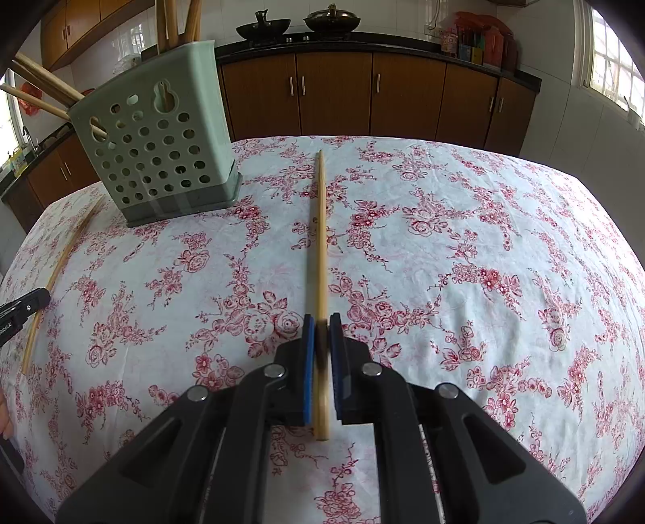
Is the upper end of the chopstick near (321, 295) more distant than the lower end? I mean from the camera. yes
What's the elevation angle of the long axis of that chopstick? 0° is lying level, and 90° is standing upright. 1 degree
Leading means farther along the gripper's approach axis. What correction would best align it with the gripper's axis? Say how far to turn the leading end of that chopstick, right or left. 0 degrees
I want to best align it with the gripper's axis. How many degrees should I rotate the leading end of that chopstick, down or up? turn it 36 degrees down
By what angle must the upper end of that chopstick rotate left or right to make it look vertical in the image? 0 degrees
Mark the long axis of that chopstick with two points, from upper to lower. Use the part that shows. (322, 150) and (321, 440)
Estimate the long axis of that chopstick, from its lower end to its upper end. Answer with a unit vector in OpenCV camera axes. x=0.00, y=-0.78, z=0.63
